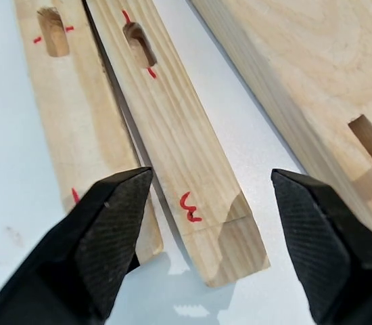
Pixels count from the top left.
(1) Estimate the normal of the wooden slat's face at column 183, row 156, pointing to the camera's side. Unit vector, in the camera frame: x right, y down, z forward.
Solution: [-0.02, -0.23, -0.97]
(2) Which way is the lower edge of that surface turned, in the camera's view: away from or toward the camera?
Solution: Toward.
